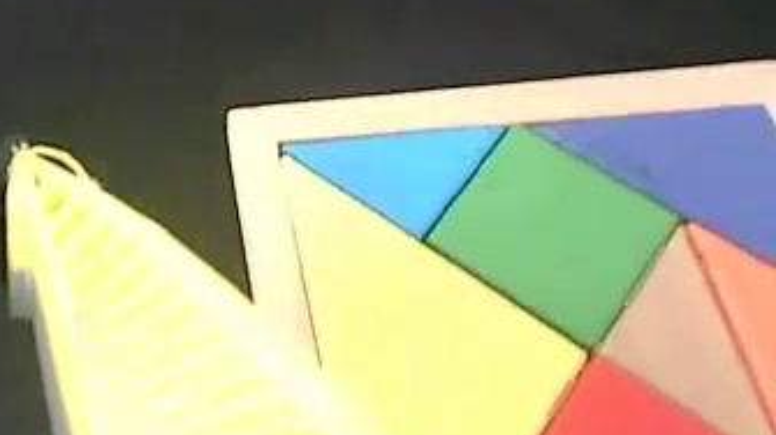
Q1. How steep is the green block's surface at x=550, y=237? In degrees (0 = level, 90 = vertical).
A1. 3 degrees

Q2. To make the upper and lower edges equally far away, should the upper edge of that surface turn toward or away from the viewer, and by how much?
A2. turn it 25 degrees toward the viewer

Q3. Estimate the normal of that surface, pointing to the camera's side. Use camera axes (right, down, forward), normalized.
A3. x=0.11, y=-0.42, z=-0.90

